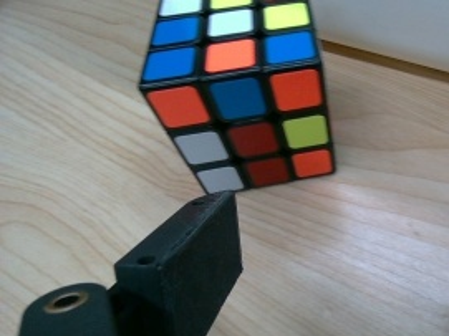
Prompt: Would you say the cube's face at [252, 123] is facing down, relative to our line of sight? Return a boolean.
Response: True

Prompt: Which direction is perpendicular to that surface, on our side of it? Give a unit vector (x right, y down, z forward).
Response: x=-0.03, y=0.75, z=-0.66

